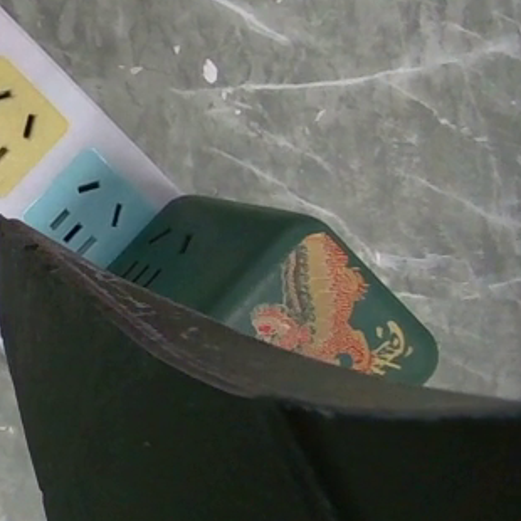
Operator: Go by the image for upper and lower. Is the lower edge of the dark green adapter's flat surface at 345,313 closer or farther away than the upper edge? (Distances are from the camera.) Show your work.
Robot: Normal (right, down, forward): [0.58, 0.15, -0.80]
Result: farther away
